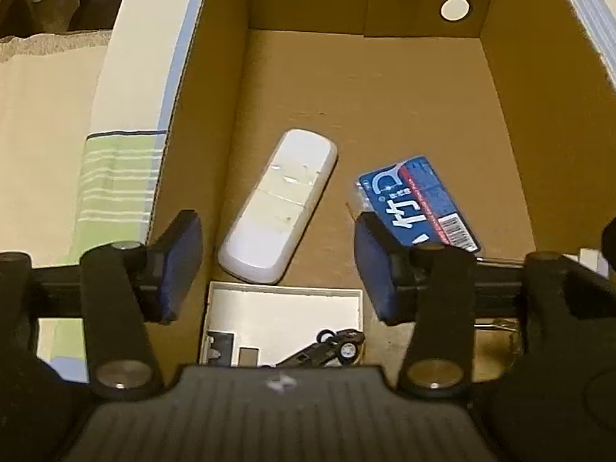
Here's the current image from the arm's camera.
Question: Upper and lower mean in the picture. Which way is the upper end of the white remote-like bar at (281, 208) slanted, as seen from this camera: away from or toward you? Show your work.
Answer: Ends: upper (318, 133); lower (242, 281)
Axis, lower to upper (right, down, forward): (0.37, -0.81, 0.46)
Result: away from me

